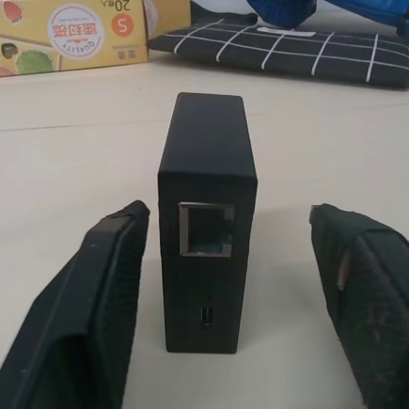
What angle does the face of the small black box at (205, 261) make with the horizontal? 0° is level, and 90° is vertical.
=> 85 degrees.
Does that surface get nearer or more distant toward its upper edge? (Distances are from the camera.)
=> Nearer.
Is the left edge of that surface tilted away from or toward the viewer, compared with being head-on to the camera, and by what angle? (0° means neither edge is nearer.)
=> Away by 1 degree.
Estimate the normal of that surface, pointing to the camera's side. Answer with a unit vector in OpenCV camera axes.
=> (-0.02, 0.51, -0.86)
